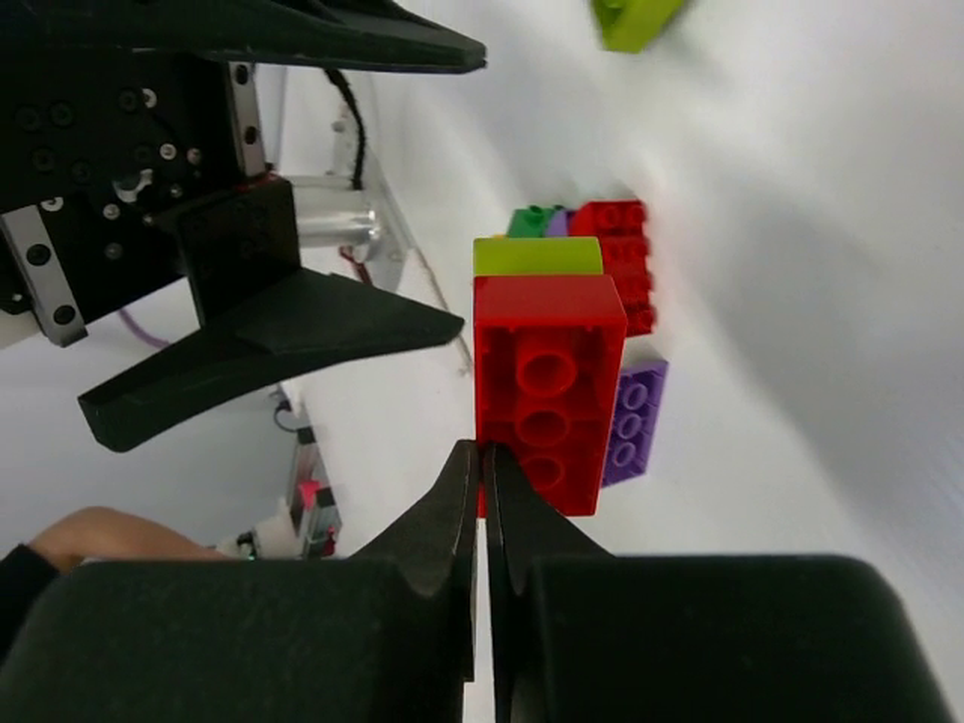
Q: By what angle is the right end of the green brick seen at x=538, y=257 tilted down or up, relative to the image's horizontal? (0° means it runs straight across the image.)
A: Down by 1 deg
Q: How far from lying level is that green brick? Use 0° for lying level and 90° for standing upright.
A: 60 deg
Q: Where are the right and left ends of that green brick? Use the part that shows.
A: x=603, y=258 and x=475, y=256
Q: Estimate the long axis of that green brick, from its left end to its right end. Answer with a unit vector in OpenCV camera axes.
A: (1.00, 0.01, 0.00)
